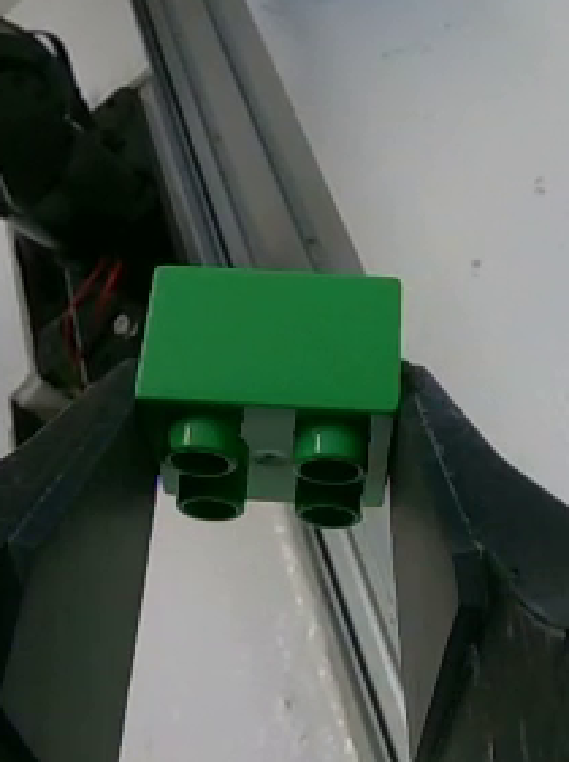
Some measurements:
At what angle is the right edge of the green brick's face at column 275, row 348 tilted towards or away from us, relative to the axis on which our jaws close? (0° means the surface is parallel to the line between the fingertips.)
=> 0 degrees.
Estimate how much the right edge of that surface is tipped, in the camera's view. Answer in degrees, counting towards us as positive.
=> 3
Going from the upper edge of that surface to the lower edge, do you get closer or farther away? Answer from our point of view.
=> Closer.
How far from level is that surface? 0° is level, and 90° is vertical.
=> 36 degrees.
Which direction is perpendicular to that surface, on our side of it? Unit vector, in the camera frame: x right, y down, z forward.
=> (-0.03, -0.32, -0.95)
